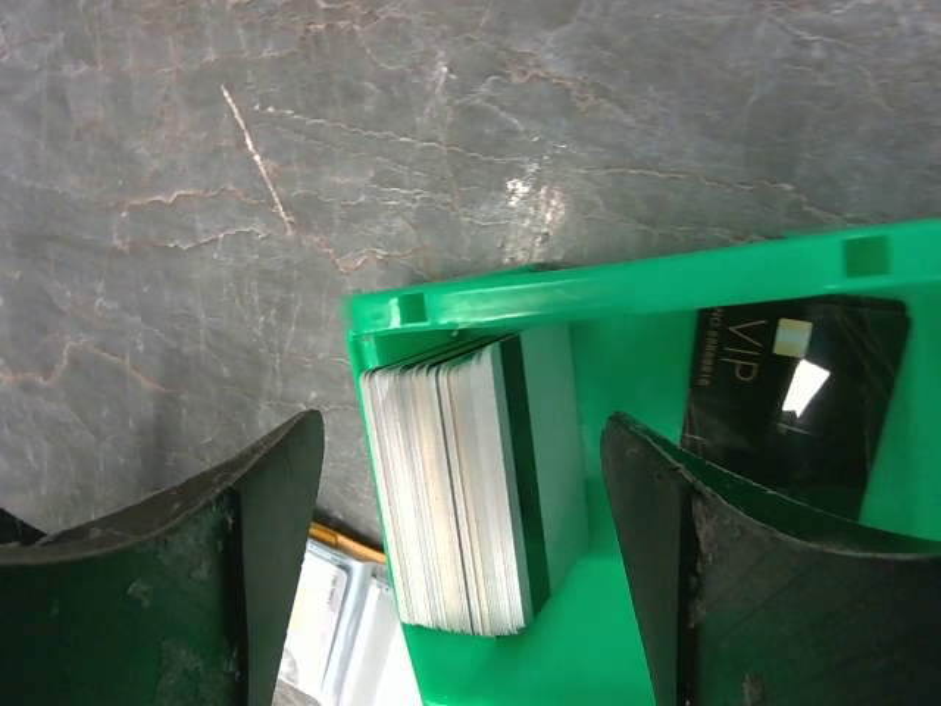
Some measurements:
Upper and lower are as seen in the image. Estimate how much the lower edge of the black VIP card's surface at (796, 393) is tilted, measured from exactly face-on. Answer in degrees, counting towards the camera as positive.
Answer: -16
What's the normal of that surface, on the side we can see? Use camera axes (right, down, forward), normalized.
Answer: (-0.40, 0.21, -0.89)
